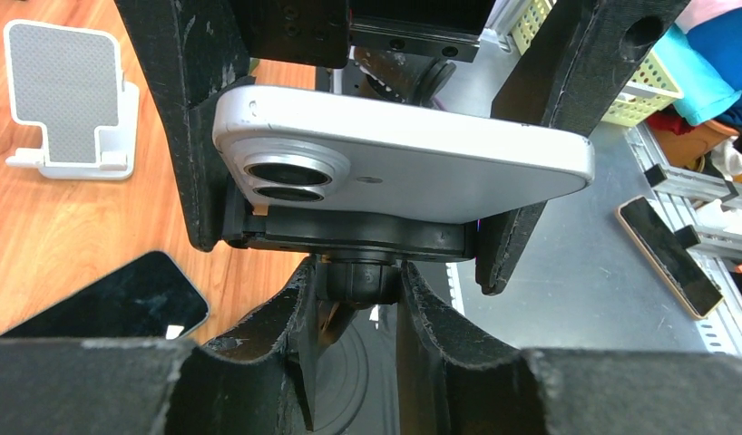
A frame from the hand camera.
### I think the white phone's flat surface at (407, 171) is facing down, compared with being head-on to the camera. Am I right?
yes

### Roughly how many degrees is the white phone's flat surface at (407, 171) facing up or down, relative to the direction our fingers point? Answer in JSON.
{"direction": "down", "degrees": 28}

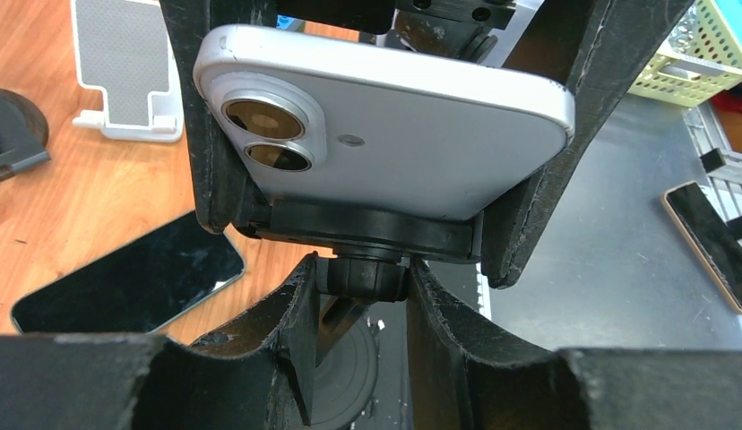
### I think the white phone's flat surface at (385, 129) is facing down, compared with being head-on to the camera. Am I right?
yes

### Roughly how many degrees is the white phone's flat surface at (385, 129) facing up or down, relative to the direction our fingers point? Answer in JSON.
{"direction": "down", "degrees": 20}

